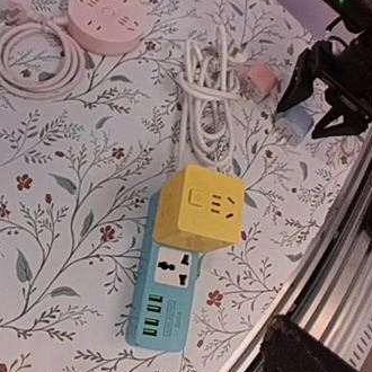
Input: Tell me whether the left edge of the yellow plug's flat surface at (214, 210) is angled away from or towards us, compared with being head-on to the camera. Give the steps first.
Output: Normal (right, down, forward): [0.40, -0.30, -0.86]
Result: towards
